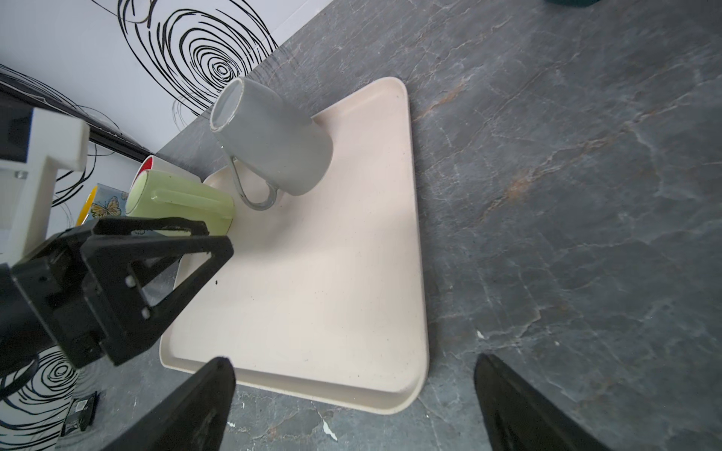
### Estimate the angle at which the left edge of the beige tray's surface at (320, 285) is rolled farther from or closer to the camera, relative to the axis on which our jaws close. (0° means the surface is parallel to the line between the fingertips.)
34° farther.

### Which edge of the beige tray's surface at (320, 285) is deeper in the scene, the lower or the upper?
Upper.

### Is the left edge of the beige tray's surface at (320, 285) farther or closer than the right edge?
Farther.

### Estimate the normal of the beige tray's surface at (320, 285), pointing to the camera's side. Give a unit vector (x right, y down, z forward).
[-0.54, -0.30, -0.79]

